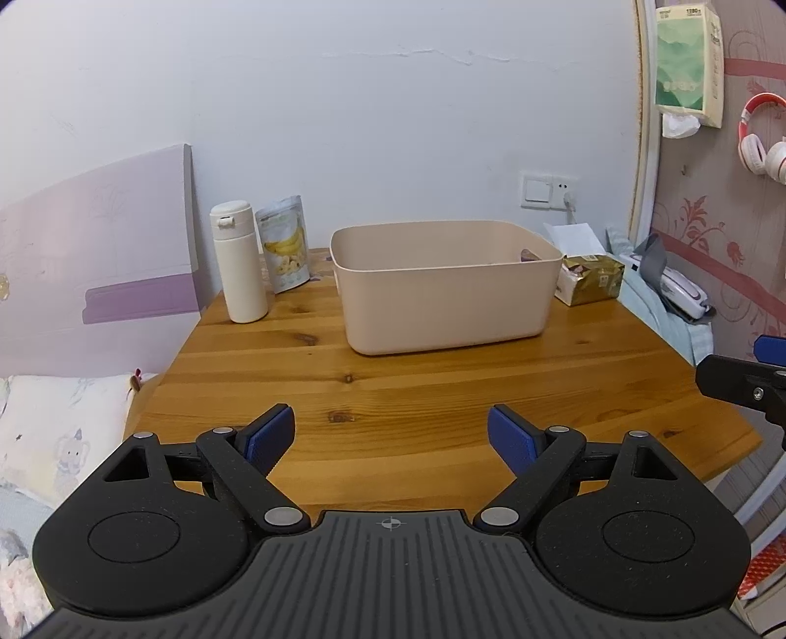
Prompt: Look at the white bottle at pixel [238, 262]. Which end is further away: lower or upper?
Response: lower

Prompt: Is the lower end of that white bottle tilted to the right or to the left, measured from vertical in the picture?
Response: right

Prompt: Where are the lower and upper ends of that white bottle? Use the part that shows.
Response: [248, 322] and [230, 201]

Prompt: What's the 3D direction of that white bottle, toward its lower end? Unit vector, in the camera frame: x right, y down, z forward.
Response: (-0.02, 0.87, 0.49)

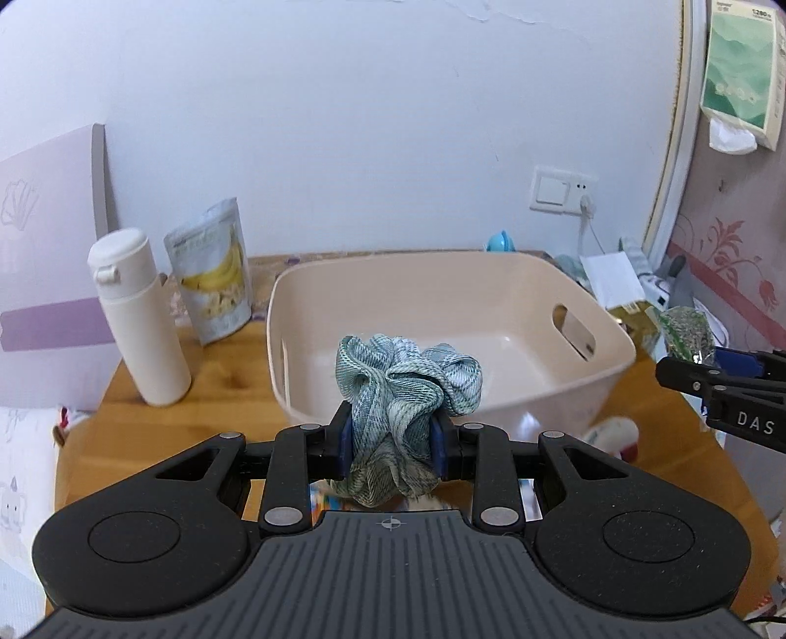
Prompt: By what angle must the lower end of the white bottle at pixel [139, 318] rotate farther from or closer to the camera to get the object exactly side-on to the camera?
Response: turn it closer to the camera by 31 deg

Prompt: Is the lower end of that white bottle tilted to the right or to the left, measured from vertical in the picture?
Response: right

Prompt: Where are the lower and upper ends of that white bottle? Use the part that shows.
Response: [172, 403] and [115, 231]

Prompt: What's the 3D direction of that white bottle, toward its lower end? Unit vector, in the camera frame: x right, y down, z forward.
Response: (-0.09, 0.82, 0.57)

